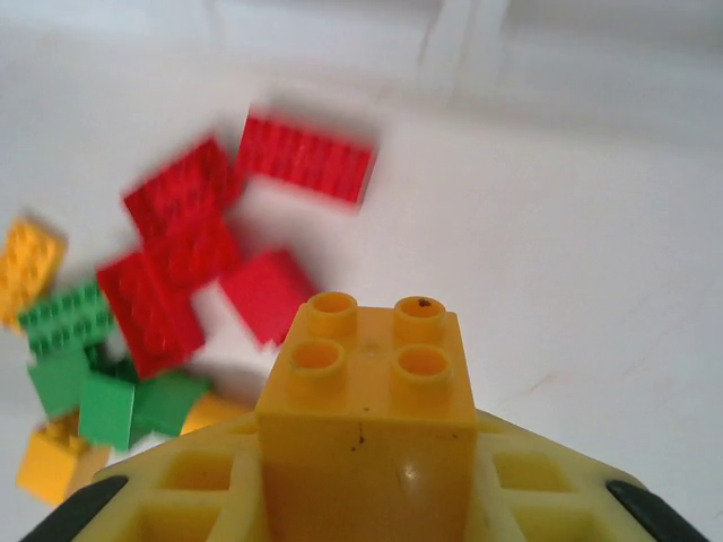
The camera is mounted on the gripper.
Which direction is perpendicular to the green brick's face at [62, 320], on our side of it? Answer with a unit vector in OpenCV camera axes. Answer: x=-0.17, y=0.16, z=-0.97
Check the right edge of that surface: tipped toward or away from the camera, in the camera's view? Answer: Toward.
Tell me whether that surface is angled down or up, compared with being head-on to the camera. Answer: Down.
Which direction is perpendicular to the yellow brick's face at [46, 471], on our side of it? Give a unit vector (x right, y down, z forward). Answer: x=-0.18, y=0.12, z=-0.98
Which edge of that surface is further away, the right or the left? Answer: Left.
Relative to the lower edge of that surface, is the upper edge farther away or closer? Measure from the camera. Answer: Closer.
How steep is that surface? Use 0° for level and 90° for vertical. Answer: 1°.
